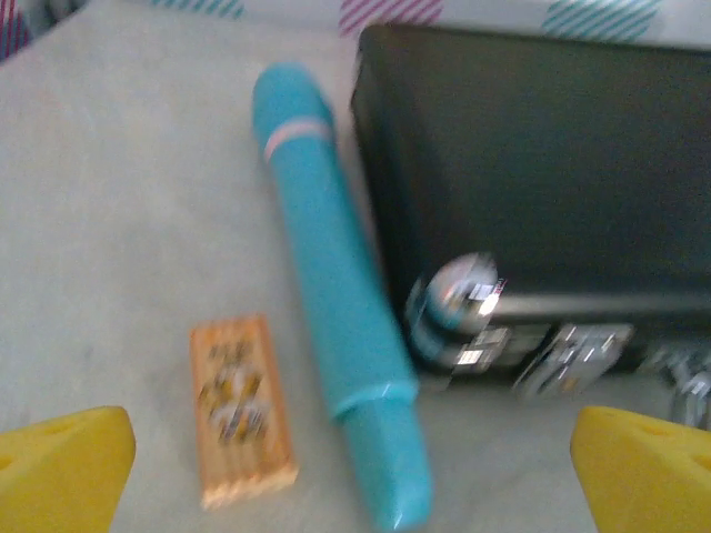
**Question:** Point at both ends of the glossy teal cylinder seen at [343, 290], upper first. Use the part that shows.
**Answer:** [277, 64] and [412, 526]

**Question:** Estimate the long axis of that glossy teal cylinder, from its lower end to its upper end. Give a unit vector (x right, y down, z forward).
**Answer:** x=-0.25, y=-0.79, z=0.56

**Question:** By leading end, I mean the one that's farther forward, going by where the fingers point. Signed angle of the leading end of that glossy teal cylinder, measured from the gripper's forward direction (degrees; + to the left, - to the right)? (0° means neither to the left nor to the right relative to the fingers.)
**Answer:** 16

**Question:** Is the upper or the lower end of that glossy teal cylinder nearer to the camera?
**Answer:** lower

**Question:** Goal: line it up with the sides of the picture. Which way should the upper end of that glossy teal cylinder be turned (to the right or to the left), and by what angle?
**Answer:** turn it 16 degrees right

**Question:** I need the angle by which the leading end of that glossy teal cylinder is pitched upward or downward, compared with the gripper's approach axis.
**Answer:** 29 degrees up

